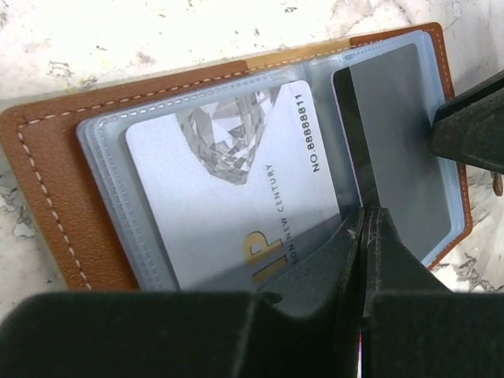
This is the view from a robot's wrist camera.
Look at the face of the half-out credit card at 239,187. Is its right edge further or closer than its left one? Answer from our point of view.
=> Further
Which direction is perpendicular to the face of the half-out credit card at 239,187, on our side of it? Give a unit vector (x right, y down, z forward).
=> (0.49, 0.08, -0.87)
